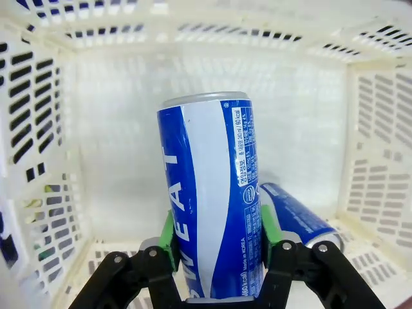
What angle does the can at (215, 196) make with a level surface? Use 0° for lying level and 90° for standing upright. 5 deg
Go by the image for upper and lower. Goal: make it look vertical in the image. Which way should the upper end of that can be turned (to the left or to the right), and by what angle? turn it 7 deg right
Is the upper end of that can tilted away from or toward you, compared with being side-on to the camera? toward
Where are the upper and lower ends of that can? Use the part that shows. (203, 93) and (227, 299)
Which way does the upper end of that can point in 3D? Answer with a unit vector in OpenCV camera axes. x=-0.12, y=-0.99, z=-0.12
